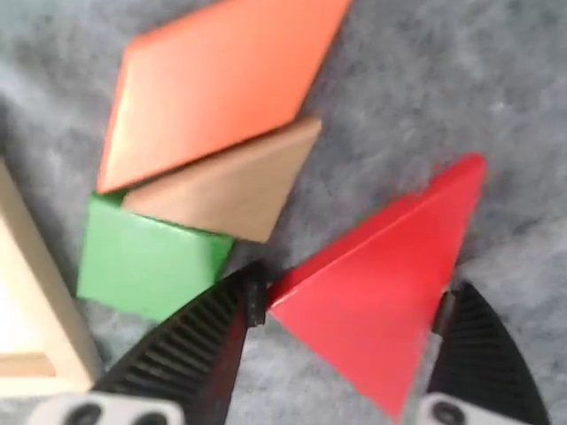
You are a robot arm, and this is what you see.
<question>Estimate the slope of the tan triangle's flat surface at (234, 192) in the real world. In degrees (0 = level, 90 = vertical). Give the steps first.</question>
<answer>Normal (right, down, forward): x=0.03, y=0.55, z=-0.83
Up: x=-0.04, y=0.55, z=-0.83
Result: 4°</answer>
